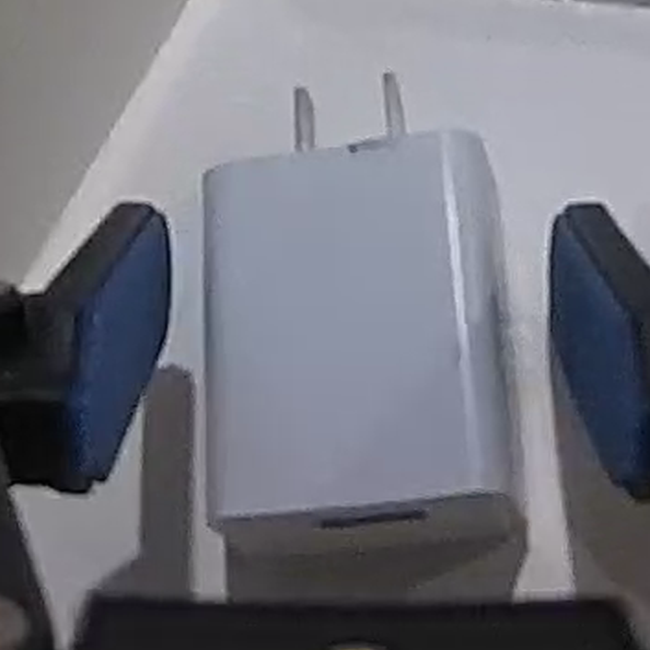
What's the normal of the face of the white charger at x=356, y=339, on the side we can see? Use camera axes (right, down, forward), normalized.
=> [-0.26, -0.34, -0.90]
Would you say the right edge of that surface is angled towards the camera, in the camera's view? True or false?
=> True
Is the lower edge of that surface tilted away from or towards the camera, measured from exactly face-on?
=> Towards
